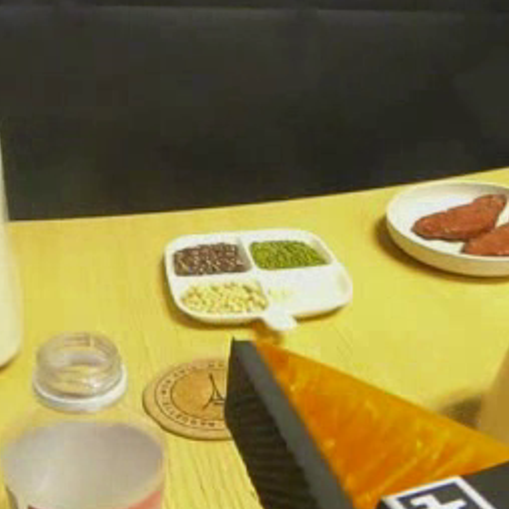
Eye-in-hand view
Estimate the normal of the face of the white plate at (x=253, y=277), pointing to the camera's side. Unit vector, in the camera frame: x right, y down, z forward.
[0.04, -0.86, -0.51]
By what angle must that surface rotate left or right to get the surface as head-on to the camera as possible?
turn it left by 5°
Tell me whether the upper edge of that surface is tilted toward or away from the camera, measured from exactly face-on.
away
